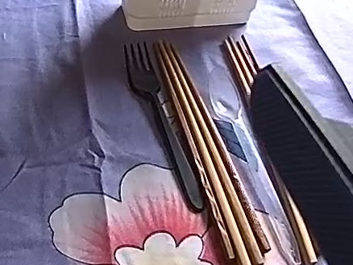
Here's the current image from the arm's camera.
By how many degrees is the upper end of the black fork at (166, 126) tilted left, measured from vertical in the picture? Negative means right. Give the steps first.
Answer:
Ends: upper (131, 42); lower (201, 210)
Result: 23
